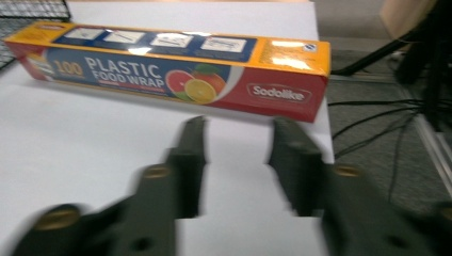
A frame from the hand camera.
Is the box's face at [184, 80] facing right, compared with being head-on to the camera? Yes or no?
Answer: No
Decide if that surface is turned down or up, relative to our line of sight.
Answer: Down
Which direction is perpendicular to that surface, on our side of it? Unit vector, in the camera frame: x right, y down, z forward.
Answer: (-0.30, 0.67, -0.67)
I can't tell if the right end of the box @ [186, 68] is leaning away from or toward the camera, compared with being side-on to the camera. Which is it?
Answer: Toward
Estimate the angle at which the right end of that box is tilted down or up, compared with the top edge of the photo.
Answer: Down by 8 degrees
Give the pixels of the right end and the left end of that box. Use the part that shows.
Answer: [325, 88] and [5, 44]
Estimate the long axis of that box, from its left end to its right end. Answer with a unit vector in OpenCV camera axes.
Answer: (0.95, 0.19, -0.26)
